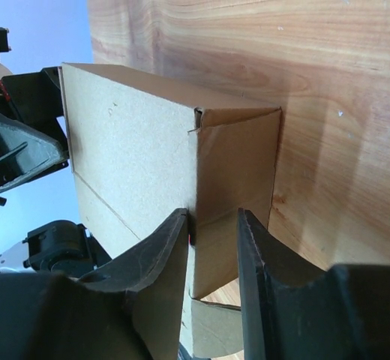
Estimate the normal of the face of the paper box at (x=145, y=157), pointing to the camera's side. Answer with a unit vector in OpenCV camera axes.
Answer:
[-0.81, 0.21, -0.55]
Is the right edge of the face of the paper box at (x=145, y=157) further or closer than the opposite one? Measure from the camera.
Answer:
closer
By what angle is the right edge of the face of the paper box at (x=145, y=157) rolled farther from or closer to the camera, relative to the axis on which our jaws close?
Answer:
closer to the camera by 50 deg
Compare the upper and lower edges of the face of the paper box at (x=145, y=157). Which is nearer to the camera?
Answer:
the upper edge
